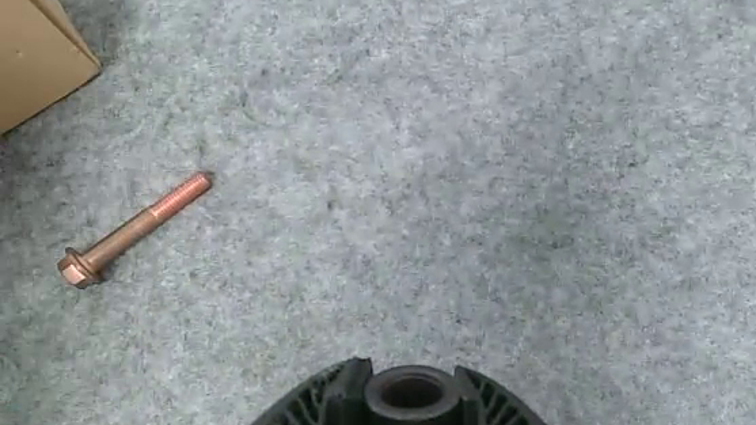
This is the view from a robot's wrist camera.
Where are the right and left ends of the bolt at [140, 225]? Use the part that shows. [208, 176] and [66, 279]
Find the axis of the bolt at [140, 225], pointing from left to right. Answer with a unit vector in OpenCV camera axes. (0.76, -0.62, 0.21)
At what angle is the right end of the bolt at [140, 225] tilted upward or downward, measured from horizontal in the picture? 36° upward
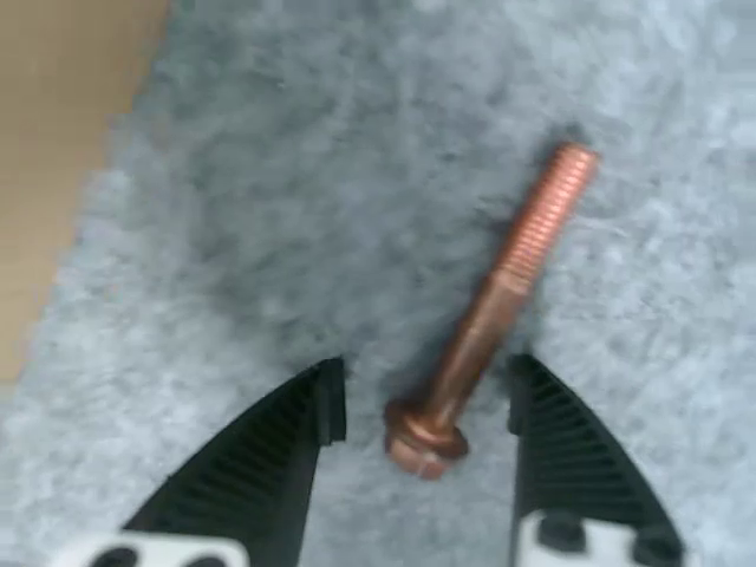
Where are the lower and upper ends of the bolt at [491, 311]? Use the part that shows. [404, 470] and [583, 146]
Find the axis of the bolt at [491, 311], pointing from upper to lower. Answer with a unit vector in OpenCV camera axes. (-0.43, 0.88, 0.21)
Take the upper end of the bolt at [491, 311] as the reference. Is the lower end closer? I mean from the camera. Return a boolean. false
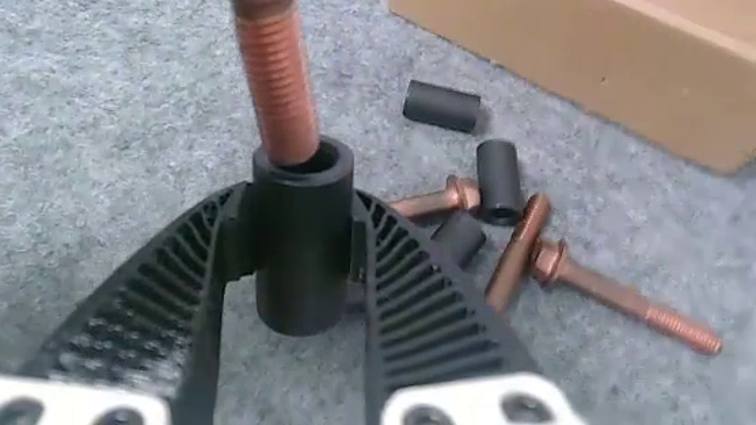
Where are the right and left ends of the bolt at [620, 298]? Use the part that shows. [721, 348] and [531, 252]
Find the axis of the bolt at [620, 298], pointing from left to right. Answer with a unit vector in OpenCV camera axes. (0.89, 0.45, 0.03)
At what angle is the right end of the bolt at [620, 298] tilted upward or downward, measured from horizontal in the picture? 27° downward
